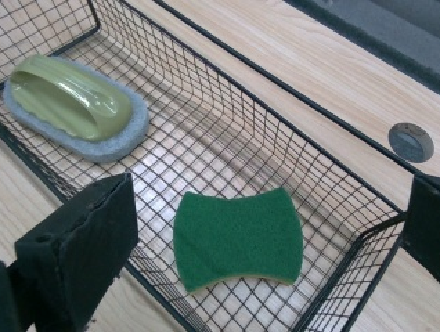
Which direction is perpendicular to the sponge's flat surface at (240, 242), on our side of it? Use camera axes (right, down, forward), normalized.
[0.01, -0.42, -0.91]
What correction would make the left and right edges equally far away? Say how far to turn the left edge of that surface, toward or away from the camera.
turn it 4 degrees away from the camera
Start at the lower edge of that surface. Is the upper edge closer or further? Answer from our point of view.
further
